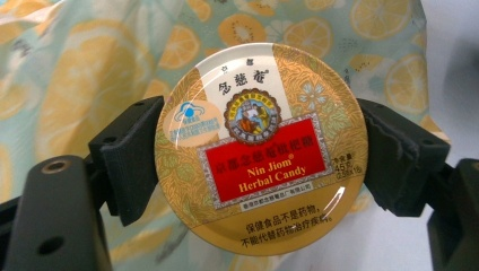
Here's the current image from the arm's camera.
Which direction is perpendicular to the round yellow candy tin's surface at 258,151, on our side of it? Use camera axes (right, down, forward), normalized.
x=0.05, y=0.02, z=-1.00
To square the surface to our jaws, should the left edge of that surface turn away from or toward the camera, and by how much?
Turn it away from the camera by 3°
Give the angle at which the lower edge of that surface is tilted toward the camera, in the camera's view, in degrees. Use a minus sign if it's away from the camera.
-5
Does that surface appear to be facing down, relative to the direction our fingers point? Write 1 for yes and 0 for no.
0
